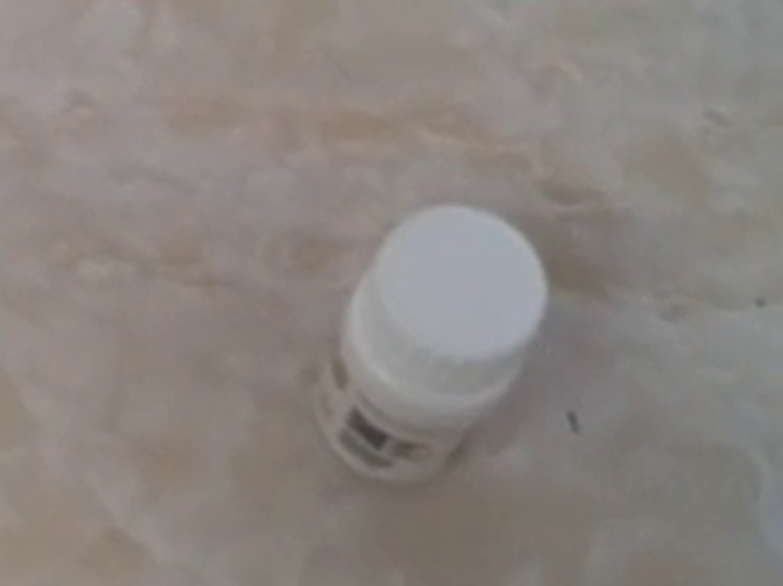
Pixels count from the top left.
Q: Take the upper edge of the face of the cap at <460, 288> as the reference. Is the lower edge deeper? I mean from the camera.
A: No.
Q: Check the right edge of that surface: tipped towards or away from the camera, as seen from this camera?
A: Away from the camera.
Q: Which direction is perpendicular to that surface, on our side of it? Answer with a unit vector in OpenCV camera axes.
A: (0.14, -0.41, -0.90)
